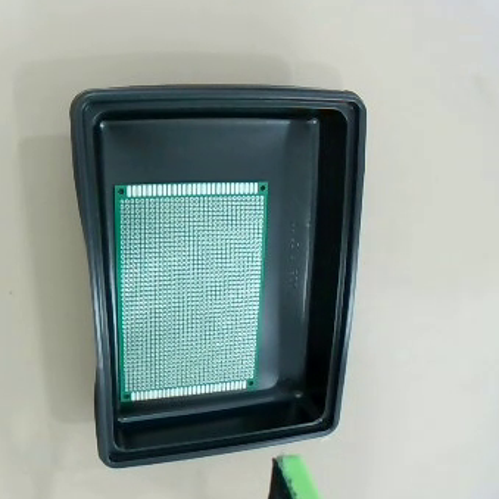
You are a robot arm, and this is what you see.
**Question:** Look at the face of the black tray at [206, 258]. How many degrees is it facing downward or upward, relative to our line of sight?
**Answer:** down by 17°

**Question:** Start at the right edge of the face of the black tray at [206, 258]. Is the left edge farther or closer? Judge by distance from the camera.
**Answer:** closer

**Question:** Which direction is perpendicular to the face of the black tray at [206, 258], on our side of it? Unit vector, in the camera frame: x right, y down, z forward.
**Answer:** (0.35, 0.27, -0.90)

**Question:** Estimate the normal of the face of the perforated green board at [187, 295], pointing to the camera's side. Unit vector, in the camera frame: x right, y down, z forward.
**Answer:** (0.37, 0.26, -0.89)

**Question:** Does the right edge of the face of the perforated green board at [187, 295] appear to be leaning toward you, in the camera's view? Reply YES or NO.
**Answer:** NO

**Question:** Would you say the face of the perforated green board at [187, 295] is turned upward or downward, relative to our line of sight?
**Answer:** down

